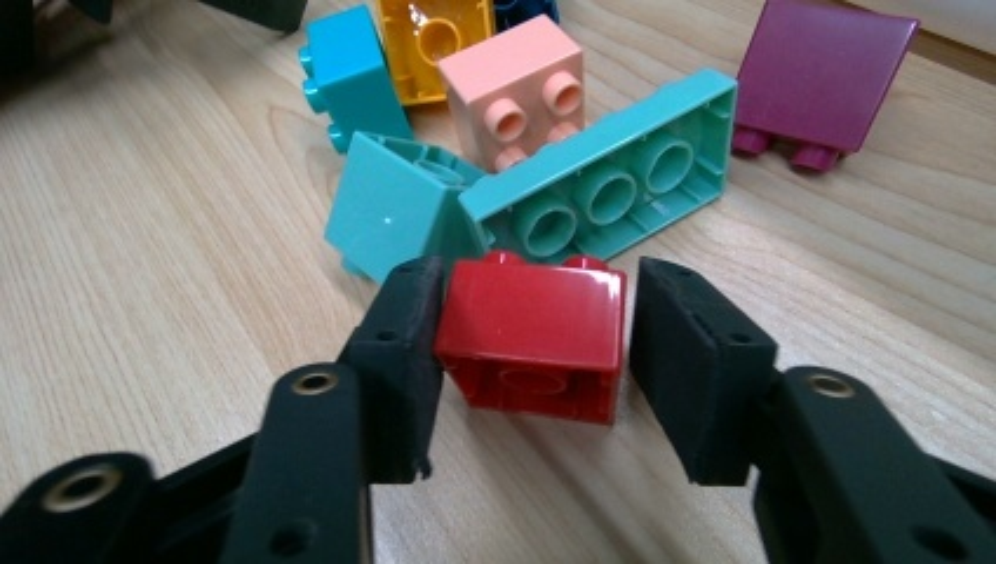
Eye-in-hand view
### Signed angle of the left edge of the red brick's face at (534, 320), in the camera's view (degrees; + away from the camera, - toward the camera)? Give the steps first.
Normal (right, down, forward): x=-0.20, y=-0.48, z=-0.86
Result: 8

